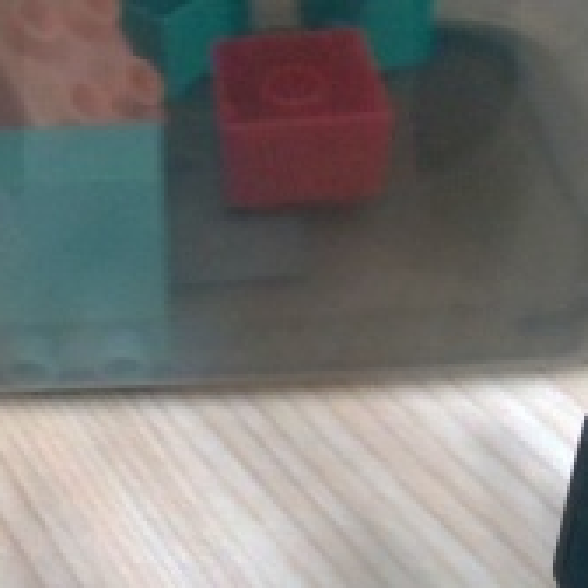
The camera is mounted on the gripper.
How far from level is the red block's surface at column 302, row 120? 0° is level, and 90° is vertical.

84°

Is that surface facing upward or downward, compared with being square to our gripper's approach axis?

down

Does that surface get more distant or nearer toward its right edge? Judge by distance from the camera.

more distant

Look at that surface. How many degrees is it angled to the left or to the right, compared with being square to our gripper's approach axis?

right by 1°

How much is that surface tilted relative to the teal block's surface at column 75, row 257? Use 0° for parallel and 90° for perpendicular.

2°

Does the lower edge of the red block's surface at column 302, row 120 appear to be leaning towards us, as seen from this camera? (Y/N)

N

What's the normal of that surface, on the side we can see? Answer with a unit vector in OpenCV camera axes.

x=0.09, y=0.78, z=-0.62

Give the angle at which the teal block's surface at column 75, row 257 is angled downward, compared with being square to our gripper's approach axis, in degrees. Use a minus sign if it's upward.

41

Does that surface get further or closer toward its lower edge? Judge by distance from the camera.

further

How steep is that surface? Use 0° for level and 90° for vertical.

85°

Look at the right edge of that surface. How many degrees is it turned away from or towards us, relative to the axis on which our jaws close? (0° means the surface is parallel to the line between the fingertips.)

0°

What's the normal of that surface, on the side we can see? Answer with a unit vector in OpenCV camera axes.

x=0.10, y=0.76, z=-0.65

